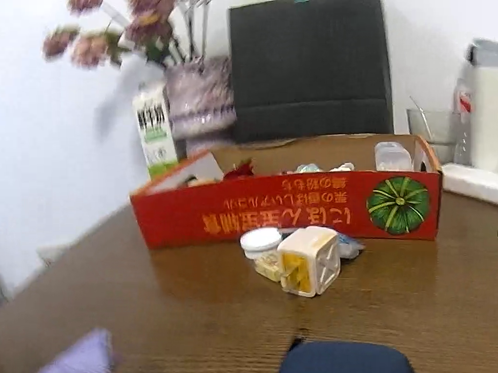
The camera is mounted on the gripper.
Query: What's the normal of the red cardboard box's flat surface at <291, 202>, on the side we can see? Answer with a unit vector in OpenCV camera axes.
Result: x=-0.30, y=0.35, z=-0.89
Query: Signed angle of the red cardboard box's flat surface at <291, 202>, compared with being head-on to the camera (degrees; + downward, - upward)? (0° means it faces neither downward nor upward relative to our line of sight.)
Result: 23
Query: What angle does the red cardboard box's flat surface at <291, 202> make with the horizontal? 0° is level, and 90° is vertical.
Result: 87 degrees
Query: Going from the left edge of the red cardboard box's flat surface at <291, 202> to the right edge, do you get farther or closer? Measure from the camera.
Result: closer
